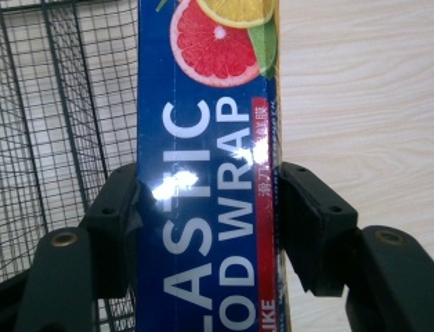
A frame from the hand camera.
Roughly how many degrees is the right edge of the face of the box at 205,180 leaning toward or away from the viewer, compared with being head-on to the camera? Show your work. Normal (right, down, forward): x=0.05, y=-0.13, z=-0.99
Result: 1 degree away
